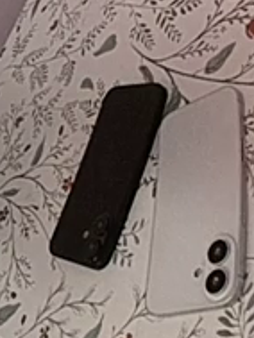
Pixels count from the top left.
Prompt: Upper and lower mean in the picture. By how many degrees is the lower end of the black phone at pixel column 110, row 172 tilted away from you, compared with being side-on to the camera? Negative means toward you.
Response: -14

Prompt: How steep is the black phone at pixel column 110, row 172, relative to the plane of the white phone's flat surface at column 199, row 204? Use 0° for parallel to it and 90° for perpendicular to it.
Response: 0°

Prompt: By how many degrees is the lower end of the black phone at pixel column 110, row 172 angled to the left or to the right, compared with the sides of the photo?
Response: 18° left

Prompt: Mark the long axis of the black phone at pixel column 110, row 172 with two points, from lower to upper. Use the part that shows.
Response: column 77, row 265 and column 139, row 78

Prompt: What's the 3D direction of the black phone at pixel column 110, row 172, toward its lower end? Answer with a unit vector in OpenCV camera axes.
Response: [-0.30, 0.92, -0.26]

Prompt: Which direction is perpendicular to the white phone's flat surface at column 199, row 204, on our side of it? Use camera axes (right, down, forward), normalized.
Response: [-0.68, -0.40, -0.62]

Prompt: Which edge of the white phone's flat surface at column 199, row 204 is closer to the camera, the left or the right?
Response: right

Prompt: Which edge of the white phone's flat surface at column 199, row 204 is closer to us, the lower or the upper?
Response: lower

